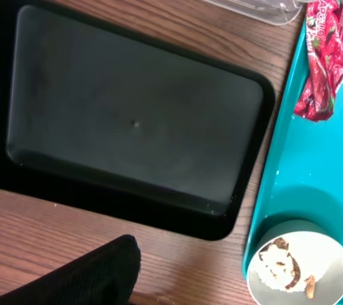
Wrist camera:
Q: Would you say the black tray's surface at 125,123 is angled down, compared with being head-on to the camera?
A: yes
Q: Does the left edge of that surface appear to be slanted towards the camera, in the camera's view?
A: no
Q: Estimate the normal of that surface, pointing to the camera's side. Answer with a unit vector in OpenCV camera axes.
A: x=-0.26, y=0.29, z=-0.92
